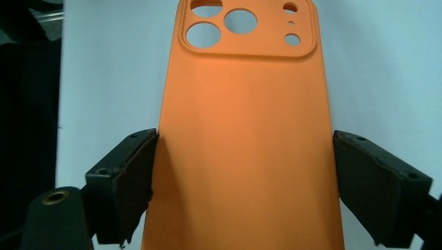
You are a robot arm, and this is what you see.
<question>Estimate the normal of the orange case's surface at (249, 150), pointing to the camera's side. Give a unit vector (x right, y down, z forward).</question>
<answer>[0.00, -0.28, -0.96]</answer>
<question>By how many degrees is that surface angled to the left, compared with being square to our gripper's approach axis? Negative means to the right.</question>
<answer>1</answer>
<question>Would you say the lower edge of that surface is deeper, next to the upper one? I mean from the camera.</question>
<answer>no</answer>
